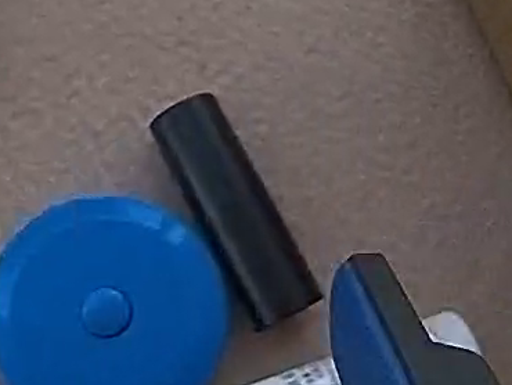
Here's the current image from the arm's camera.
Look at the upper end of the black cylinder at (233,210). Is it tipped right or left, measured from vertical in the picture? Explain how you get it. Ends: upper (171,104); lower (295,316)
Result: Left
